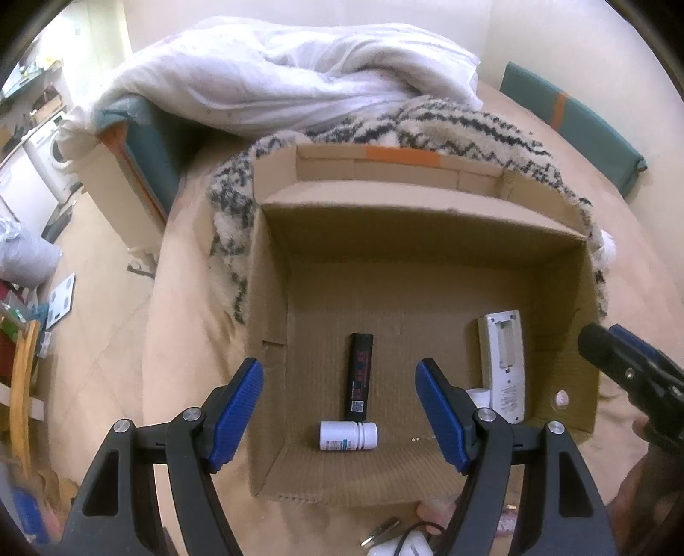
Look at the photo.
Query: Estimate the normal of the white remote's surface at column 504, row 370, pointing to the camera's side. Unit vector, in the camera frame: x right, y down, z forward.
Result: [0.05, -0.28, -0.96]
